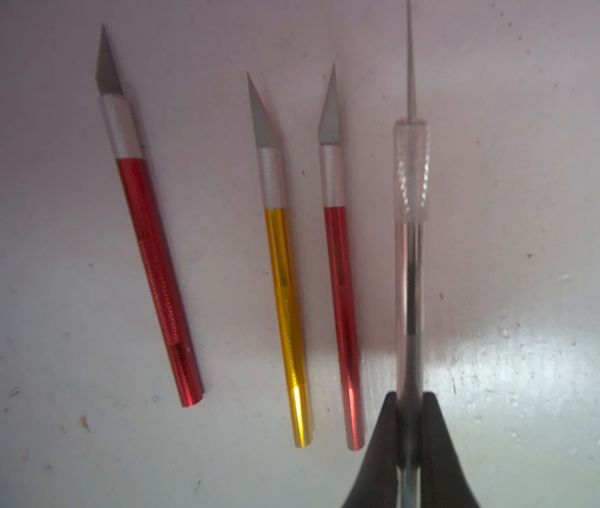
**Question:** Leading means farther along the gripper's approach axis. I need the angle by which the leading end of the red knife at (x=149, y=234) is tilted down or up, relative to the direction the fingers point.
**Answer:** Up by 73°

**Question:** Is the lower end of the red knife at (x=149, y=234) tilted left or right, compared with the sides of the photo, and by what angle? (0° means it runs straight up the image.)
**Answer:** Right by 15°

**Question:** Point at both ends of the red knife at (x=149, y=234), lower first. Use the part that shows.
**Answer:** (x=195, y=404) and (x=93, y=24)

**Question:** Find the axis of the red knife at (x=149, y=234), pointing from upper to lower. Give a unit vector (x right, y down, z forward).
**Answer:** x=0.18, y=0.97, z=0.12

